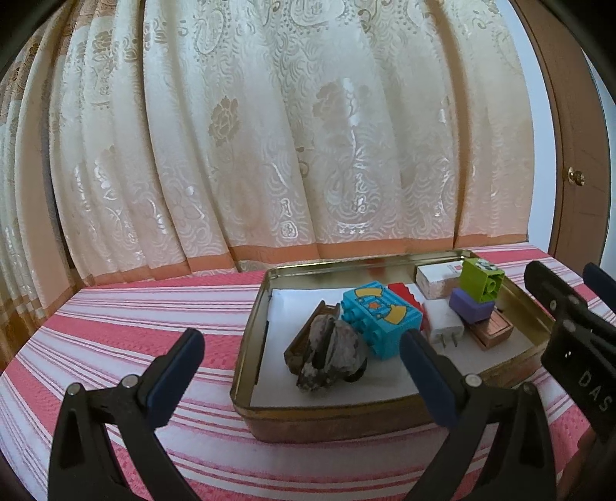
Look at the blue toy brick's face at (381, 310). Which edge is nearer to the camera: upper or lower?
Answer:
the lower edge
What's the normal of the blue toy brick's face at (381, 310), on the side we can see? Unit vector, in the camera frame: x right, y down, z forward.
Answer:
x=-0.11, y=-0.91, z=-0.39
